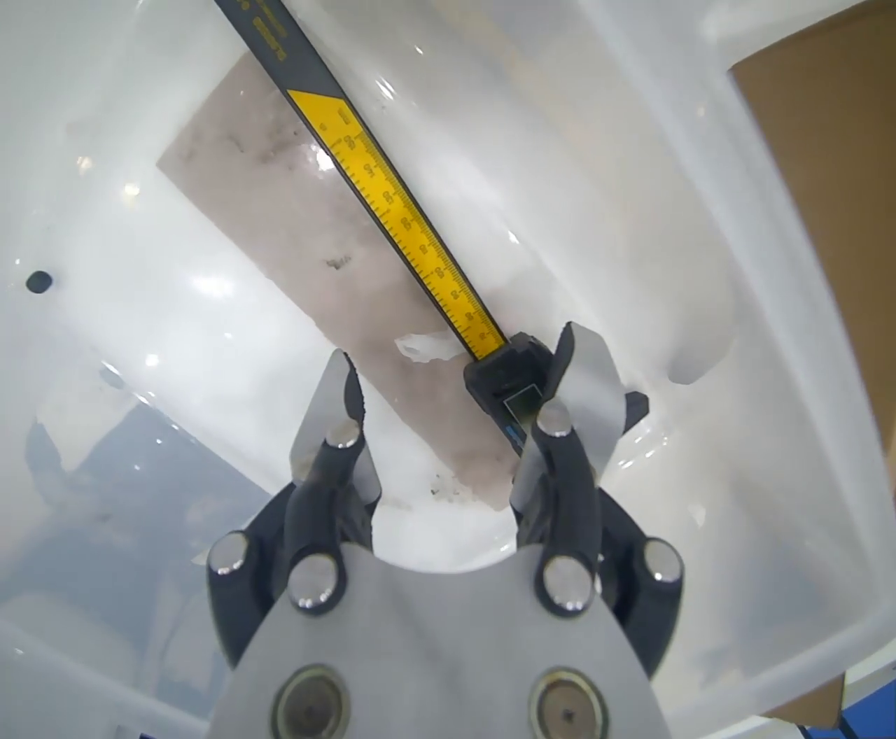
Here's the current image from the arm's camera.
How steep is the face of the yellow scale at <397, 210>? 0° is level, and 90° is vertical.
11 degrees

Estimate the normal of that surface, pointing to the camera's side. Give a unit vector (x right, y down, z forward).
(0.15, 0.31, -0.94)

